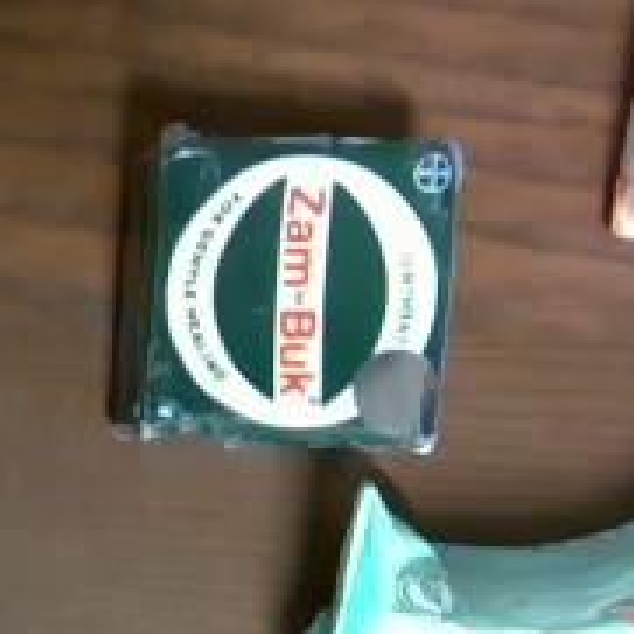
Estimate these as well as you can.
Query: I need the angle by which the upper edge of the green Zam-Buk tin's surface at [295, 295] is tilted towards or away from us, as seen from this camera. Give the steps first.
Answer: Normal (right, down, forward): (0.37, -0.12, -0.92)
Result: 8° away
